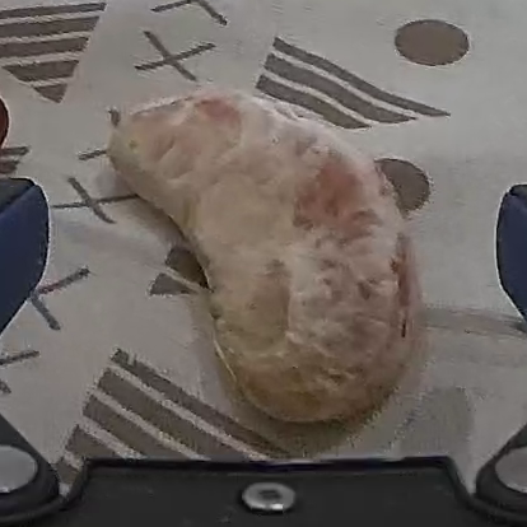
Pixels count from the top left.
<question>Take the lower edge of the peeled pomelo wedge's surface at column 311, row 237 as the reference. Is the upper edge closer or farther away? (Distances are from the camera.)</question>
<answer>Farther away</answer>
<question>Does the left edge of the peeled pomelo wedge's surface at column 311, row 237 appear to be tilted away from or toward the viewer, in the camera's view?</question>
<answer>Away</answer>
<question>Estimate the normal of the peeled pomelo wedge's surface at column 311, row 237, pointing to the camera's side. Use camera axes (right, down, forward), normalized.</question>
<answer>(-0.33, -0.46, -0.82)</answer>
